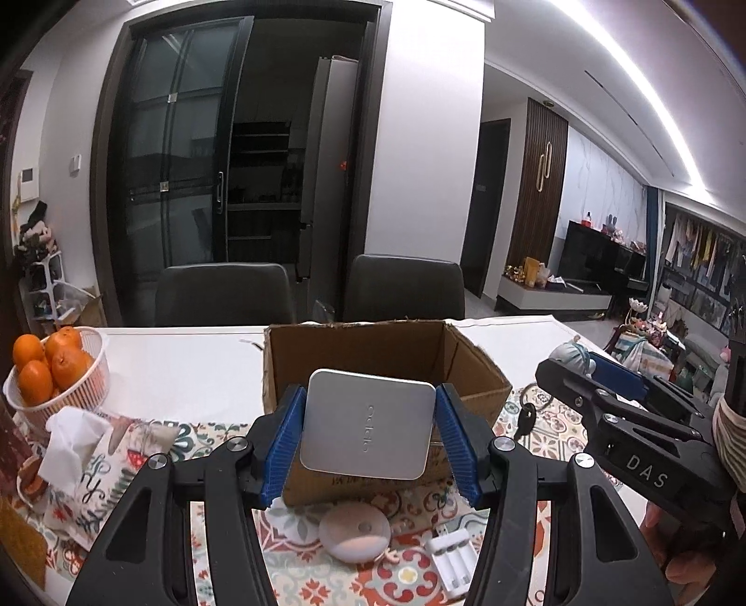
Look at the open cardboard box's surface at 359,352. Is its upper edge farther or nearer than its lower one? Nearer
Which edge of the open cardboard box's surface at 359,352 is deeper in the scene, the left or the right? The right edge
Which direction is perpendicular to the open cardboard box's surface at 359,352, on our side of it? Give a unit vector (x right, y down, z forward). x=0.28, y=0.38, z=-0.88
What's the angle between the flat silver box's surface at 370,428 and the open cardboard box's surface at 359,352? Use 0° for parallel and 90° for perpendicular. 53 deg
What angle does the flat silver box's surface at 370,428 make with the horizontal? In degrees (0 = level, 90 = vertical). 38 deg
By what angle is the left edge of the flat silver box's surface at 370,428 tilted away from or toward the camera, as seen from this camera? 4 deg toward the camera
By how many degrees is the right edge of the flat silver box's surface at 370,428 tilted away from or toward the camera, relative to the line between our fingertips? 3 deg away from the camera
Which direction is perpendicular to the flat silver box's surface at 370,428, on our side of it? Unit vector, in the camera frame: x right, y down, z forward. x=0.07, y=-0.49, z=-0.87
